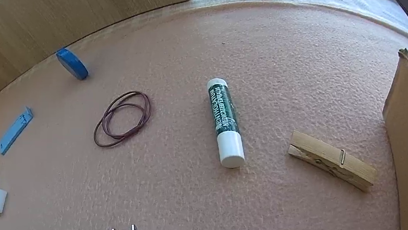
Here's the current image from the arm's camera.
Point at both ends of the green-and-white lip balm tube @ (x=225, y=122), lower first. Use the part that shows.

(x=234, y=168) and (x=214, y=78)

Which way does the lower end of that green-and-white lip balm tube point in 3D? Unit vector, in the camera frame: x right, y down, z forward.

(0.11, 0.75, -0.65)

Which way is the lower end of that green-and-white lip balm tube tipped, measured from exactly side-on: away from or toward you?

Toward me

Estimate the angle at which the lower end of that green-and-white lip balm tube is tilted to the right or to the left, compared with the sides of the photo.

12 degrees to the right

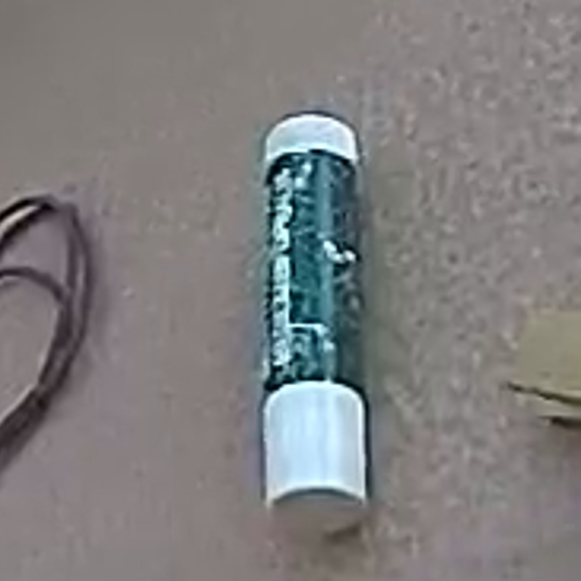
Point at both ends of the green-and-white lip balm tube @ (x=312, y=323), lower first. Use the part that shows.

(x=317, y=531) and (x=311, y=115)

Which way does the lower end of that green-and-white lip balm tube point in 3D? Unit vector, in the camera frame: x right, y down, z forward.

(0.01, 0.84, -0.54)

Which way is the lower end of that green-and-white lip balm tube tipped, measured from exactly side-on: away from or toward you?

Toward me

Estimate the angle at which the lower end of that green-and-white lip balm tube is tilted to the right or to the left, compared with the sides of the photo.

1 degree to the right

